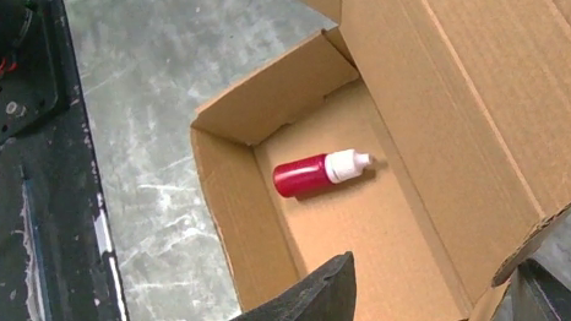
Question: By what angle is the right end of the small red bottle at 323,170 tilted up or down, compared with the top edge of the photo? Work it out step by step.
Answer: Ends: right 371,157; left 273,184
Result: Up by 15°

